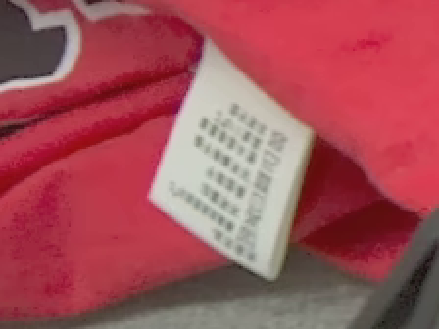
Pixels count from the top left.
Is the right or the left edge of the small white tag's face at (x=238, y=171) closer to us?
Right.
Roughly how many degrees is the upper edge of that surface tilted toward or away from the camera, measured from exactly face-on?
Away by 5 degrees.
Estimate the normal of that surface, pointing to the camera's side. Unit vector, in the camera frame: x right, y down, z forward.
(-0.70, -0.07, -0.71)
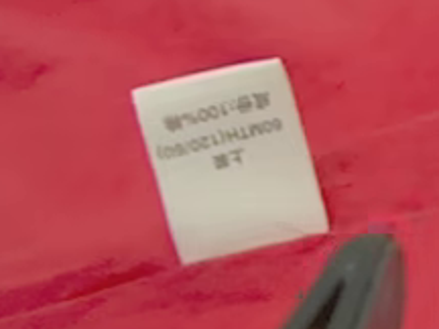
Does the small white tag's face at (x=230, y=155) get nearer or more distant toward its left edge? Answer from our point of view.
More distant.
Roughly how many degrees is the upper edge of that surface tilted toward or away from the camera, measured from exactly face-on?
Toward by 7 degrees.
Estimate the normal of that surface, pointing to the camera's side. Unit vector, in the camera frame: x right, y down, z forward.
(-0.26, 0.13, -0.96)
